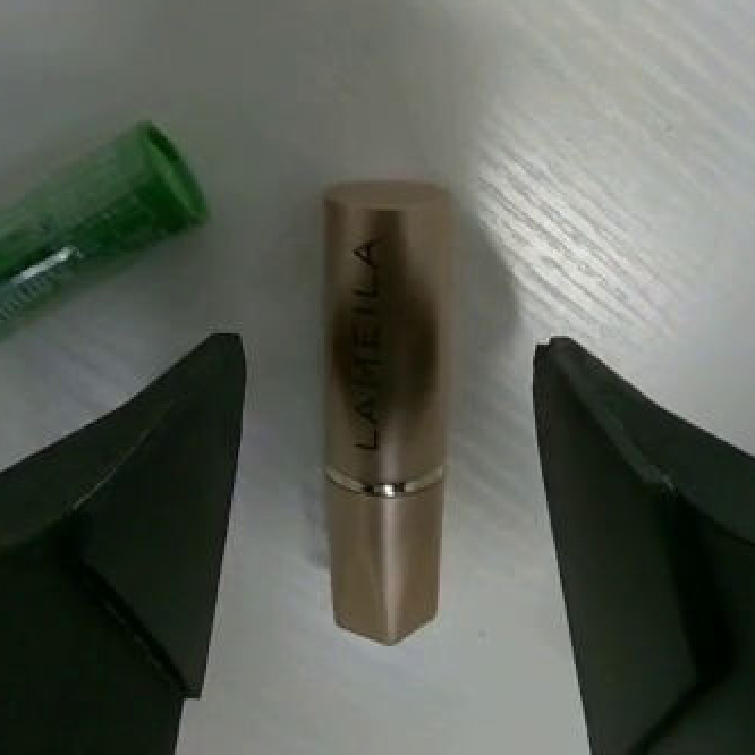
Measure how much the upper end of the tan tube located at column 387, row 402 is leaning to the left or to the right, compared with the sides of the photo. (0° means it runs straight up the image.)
right by 2°
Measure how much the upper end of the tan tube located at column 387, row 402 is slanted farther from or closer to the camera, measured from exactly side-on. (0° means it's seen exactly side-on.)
closer by 28°
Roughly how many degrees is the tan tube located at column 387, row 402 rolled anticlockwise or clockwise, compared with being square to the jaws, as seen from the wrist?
clockwise by 2°
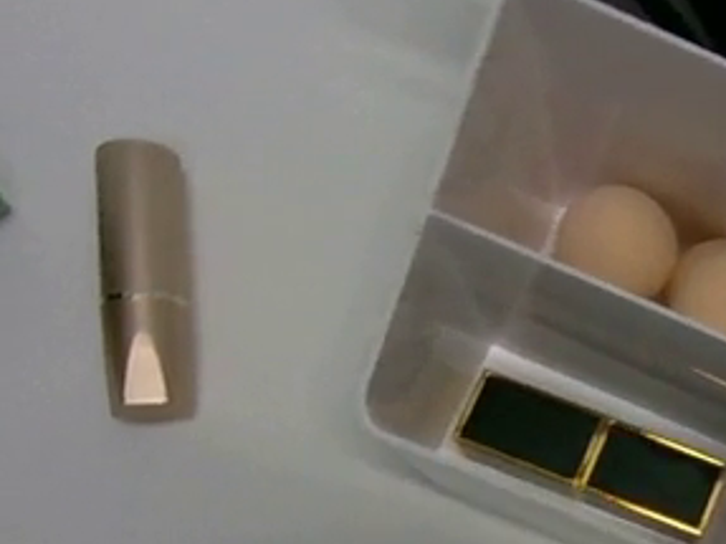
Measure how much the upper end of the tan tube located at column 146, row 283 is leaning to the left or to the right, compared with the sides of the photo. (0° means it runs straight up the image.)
left by 3°
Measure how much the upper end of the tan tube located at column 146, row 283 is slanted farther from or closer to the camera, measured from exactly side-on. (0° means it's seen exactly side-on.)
farther by 22°
